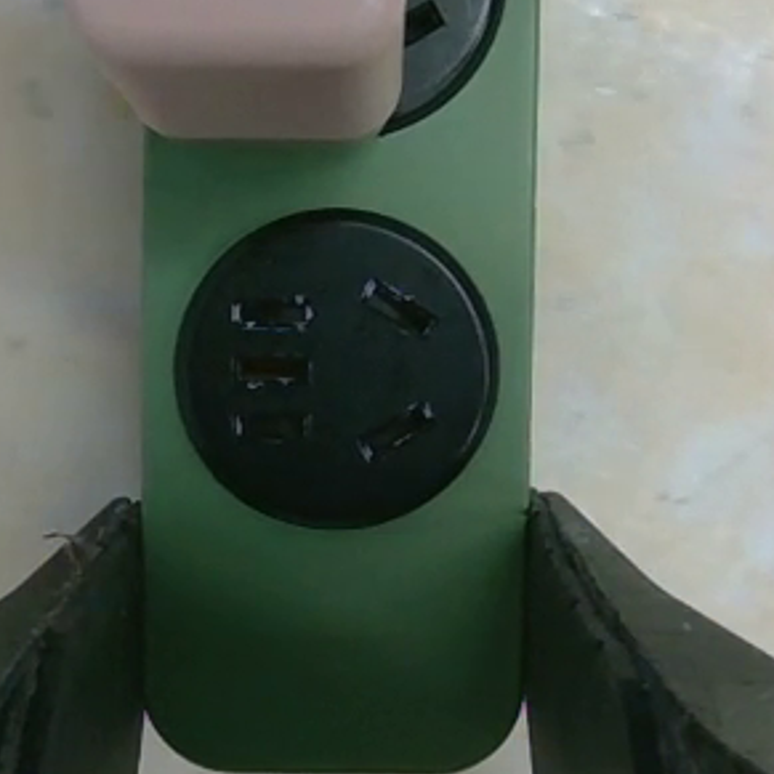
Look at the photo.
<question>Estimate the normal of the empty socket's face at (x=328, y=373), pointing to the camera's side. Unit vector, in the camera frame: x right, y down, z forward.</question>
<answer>[0.07, 0.11, -0.99]</answer>
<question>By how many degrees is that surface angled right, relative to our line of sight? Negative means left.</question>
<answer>1</answer>
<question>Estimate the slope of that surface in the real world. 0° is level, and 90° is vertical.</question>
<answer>2 degrees</answer>
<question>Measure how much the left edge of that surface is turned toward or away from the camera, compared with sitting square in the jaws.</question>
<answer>2 degrees toward</answer>
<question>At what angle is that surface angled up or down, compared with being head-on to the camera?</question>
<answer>6 degrees down</answer>
